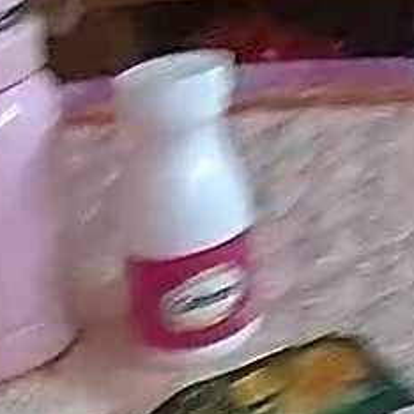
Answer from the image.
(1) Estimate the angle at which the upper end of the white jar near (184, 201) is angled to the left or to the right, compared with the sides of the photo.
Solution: to the left by 5°
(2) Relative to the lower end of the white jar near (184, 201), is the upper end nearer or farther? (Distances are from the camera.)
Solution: nearer
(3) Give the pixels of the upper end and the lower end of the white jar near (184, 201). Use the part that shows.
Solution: (174, 53) and (201, 349)
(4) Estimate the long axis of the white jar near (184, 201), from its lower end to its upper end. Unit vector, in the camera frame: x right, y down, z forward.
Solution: x=-0.14, y=-0.97, z=-0.22
